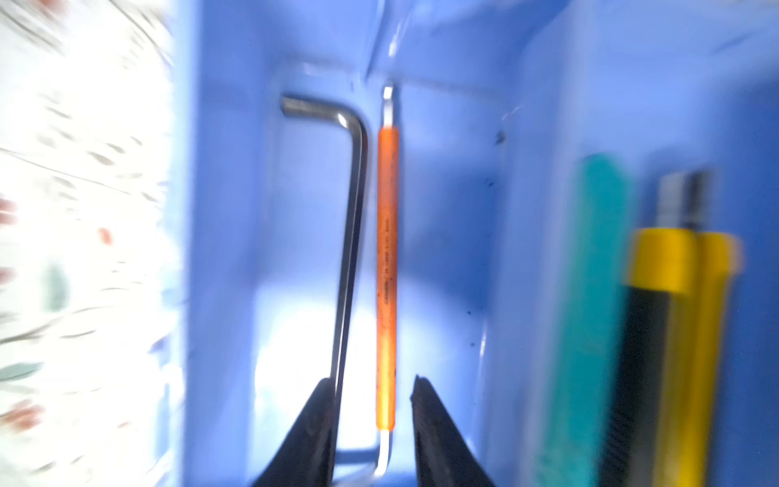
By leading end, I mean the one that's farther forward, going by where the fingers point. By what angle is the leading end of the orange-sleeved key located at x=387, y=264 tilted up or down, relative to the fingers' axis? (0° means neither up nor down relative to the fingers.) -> up by 68°
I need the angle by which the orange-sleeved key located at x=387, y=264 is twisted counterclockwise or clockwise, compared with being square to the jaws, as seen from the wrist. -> clockwise by 1°
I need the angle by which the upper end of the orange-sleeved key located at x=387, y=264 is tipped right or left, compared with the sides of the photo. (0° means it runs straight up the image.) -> right by 1°
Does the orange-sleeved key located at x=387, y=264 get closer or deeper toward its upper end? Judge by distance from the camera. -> closer
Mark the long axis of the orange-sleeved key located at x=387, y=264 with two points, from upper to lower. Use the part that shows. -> x=388, y=114 and x=384, y=430
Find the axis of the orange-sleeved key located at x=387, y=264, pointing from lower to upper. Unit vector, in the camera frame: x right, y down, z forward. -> x=0.01, y=-1.00, z=-0.09
